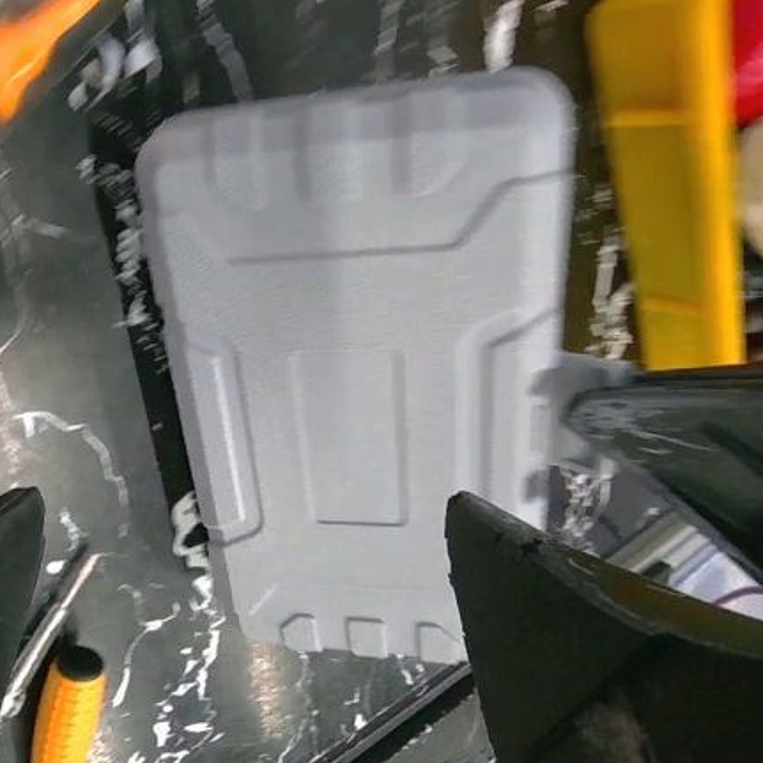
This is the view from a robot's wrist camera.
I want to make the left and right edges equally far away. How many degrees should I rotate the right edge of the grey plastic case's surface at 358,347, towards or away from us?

turn it away from us by 8 deg

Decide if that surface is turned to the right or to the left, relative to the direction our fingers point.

left

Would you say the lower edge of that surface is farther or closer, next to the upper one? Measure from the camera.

farther

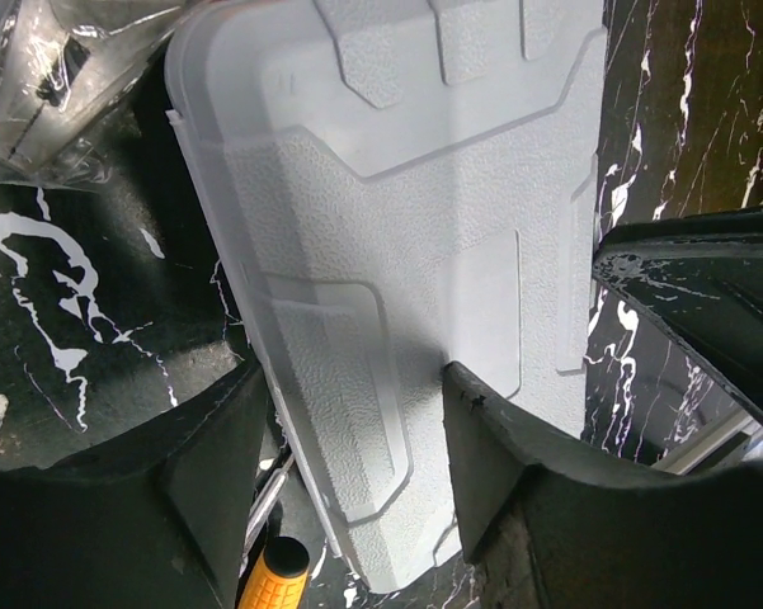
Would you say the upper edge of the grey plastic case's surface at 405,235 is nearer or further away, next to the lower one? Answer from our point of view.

nearer

